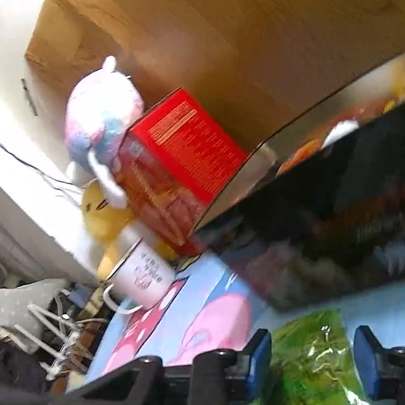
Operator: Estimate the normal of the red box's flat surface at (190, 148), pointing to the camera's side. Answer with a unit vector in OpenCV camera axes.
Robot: x=0.40, y=-0.24, z=-0.88
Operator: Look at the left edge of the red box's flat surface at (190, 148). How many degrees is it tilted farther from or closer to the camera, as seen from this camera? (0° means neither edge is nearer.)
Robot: 24° closer to the camera
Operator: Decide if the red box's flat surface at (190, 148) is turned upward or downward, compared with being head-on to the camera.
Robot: upward
